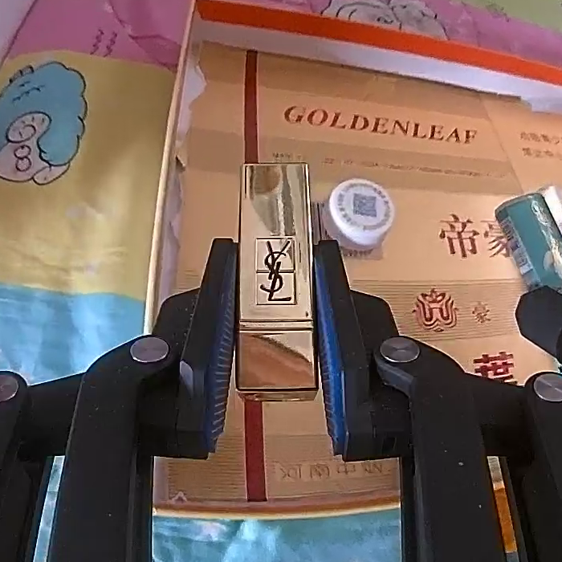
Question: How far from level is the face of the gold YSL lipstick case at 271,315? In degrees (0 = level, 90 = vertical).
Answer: 17°

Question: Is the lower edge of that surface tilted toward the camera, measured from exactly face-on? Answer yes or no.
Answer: Yes

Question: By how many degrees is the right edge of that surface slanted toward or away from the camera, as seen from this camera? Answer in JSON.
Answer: {"direction": "toward", "degrees": 2}

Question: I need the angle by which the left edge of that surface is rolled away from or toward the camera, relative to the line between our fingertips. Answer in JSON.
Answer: {"direction": "away", "degrees": 2}

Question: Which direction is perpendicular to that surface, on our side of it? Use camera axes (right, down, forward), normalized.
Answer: x=-0.02, y=-0.27, z=-0.96

